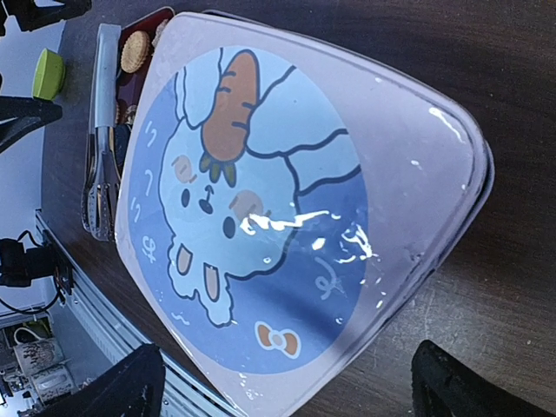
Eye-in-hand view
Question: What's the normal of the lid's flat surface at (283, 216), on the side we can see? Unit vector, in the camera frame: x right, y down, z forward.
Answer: [-0.56, 0.11, -0.82]

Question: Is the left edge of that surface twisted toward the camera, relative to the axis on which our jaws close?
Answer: No

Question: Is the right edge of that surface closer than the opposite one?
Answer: Yes

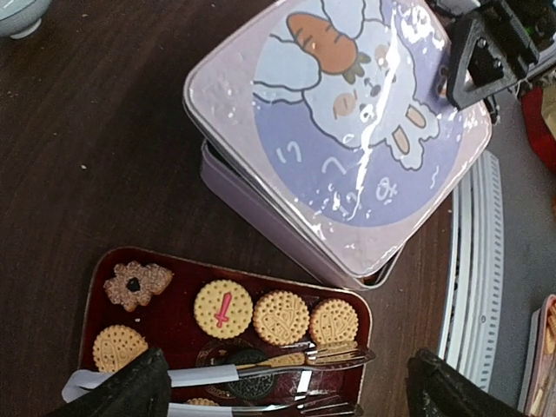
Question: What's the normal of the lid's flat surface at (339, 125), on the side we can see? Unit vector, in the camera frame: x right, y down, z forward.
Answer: [0.24, 0.17, -0.96]

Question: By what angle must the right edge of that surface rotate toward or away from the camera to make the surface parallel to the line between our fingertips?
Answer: Turn it 16° toward the camera

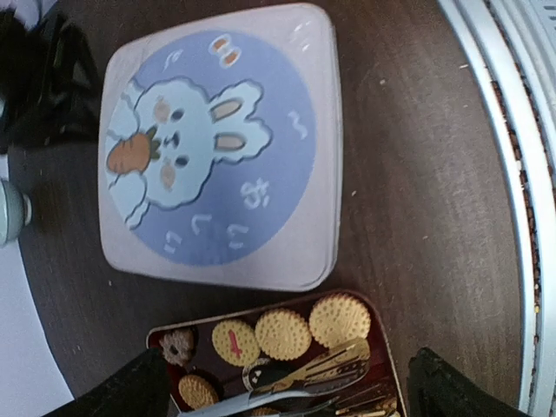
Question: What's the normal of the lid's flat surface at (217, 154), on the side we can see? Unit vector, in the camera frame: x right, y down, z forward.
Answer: [-0.31, 0.05, -0.95]

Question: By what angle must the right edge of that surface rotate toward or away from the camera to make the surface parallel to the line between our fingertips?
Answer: Turn it 16° away from the camera

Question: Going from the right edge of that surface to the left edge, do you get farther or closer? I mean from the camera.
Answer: Farther

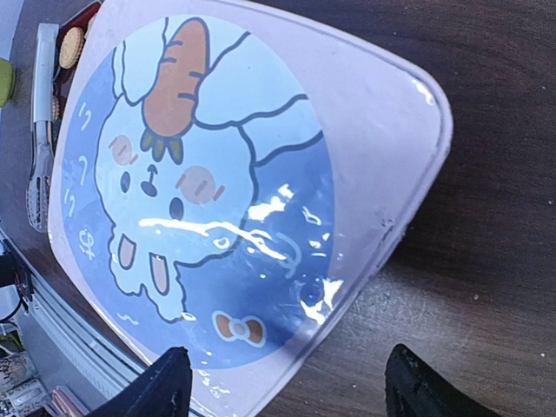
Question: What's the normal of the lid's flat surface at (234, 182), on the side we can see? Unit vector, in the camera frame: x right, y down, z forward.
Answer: [-0.38, 0.16, -0.91]

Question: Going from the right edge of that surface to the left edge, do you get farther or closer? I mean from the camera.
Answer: Farther

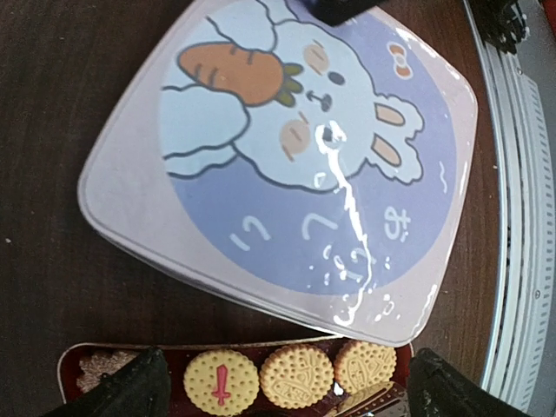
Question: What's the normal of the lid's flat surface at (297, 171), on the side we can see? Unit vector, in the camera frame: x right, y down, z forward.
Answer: [0.22, -0.10, -0.97]

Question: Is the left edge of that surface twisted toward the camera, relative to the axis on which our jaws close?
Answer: Yes

